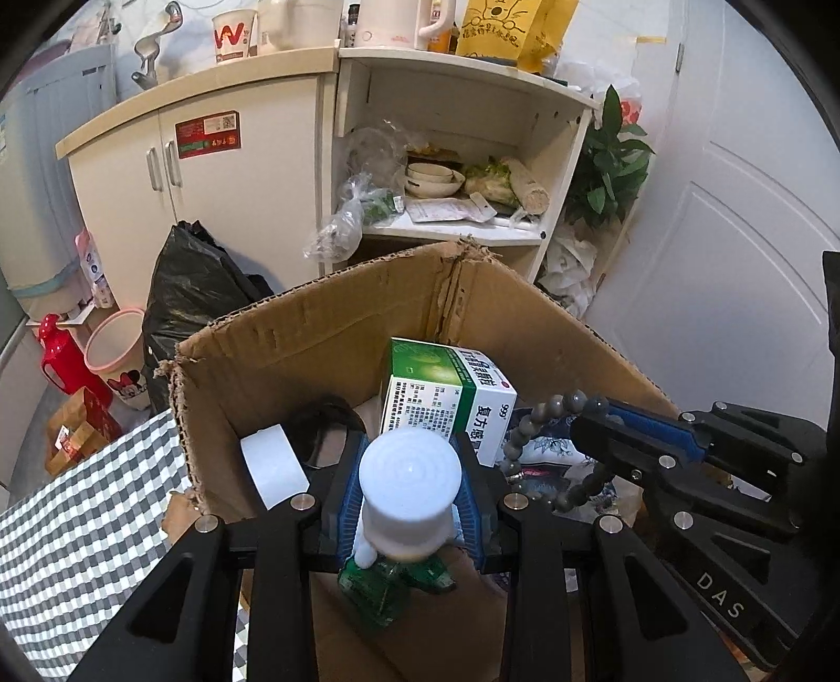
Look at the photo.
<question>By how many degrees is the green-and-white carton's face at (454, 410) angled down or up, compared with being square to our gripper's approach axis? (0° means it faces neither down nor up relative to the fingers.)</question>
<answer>down by 1 degree</answer>
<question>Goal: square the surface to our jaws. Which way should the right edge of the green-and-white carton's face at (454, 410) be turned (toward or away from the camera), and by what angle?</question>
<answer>turn it toward the camera by 1 degree</answer>
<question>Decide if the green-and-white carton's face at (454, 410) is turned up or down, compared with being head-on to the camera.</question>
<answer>down</answer>
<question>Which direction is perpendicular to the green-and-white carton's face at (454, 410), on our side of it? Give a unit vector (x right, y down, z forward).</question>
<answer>(0.07, 0.23, -0.97)</answer>
